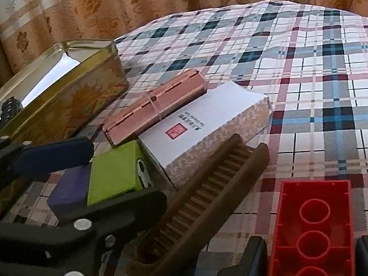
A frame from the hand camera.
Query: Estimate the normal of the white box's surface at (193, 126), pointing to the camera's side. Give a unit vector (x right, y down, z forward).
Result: x=-0.32, y=-0.72, z=-0.62
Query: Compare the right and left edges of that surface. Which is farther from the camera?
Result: Left
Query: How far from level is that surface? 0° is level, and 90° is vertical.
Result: 4°
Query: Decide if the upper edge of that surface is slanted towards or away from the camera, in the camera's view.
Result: Away
